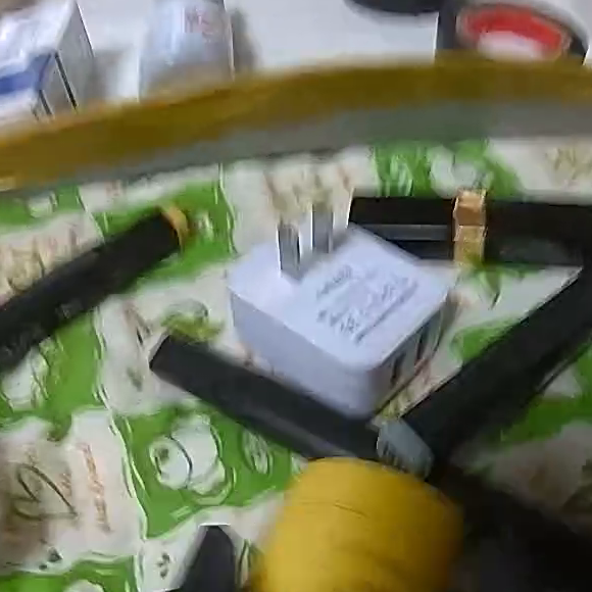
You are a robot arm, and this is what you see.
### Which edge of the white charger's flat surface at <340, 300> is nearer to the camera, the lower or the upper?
the lower edge

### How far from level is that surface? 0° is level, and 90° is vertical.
9°

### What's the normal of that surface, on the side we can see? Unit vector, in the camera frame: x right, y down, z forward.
x=-0.02, y=-0.69, z=-0.73

